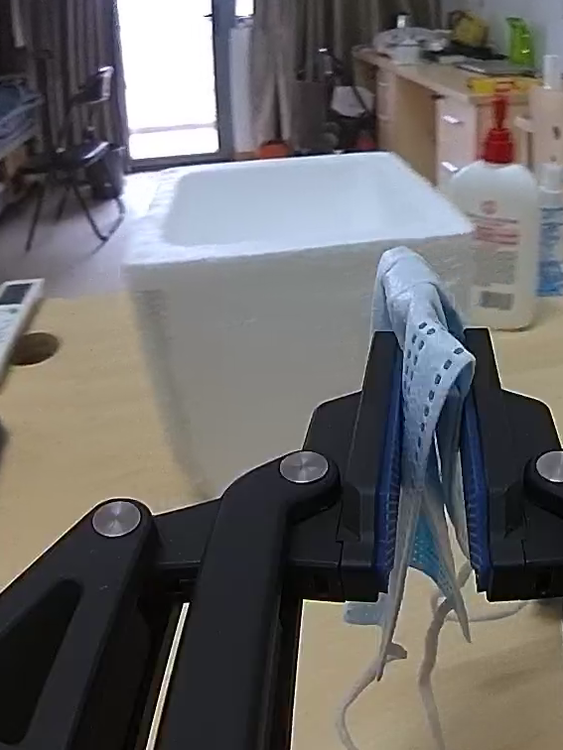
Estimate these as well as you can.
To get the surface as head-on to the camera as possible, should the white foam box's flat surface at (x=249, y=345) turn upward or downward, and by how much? Turn it 31 degrees up.
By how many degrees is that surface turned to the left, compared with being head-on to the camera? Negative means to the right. -3
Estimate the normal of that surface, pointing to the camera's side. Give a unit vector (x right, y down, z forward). [0.10, 0.55, -0.83]
